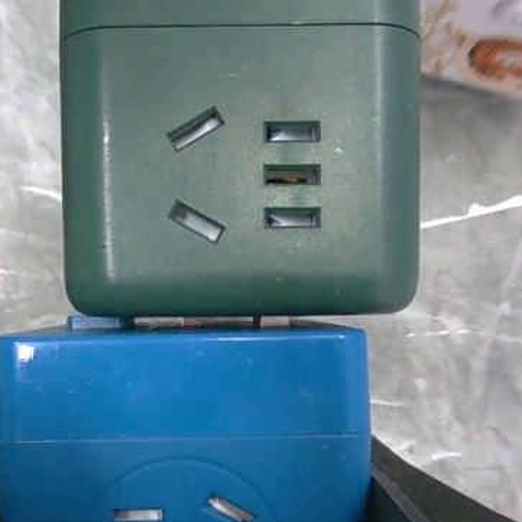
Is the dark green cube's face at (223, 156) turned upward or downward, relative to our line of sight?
up

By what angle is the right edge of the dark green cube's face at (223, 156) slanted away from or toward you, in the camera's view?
1° away

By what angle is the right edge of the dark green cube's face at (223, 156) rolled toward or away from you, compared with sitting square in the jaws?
1° away

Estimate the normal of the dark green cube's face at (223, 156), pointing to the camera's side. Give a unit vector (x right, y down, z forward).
[0.08, -0.09, -0.99]

